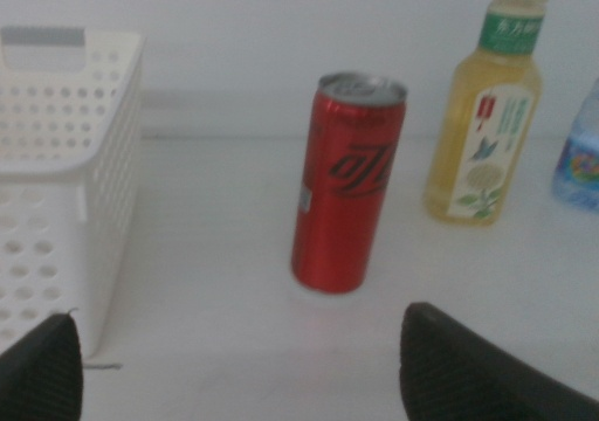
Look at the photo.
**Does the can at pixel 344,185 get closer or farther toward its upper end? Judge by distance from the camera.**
Closer.

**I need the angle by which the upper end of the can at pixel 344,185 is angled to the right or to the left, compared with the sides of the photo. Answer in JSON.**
{"direction": "right", "degrees": 11}

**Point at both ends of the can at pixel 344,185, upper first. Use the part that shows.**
367,74 and 323,292

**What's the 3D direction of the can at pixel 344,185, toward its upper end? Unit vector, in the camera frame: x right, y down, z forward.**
(0.12, -0.84, -0.53)

